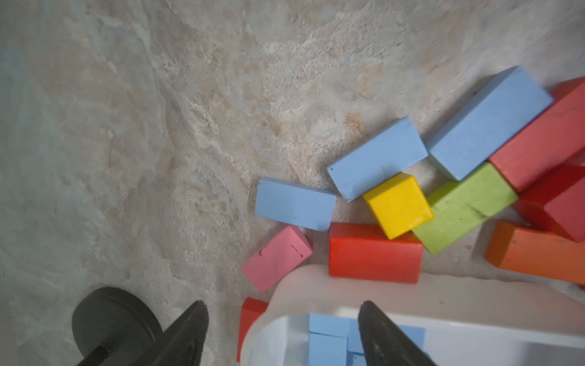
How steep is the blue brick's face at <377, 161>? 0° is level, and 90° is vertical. 1°
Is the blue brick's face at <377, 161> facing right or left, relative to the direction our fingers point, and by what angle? left by 9°
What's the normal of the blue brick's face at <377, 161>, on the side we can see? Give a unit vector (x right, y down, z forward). [-0.11, 0.18, -0.98]
